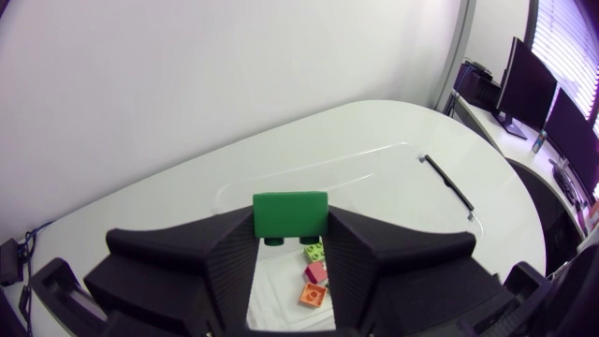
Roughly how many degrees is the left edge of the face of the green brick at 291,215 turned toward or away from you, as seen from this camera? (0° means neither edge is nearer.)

toward by 1 degree

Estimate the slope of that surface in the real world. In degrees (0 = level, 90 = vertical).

38 degrees

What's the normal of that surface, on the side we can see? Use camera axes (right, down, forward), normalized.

[0.06, -0.10, -0.99]

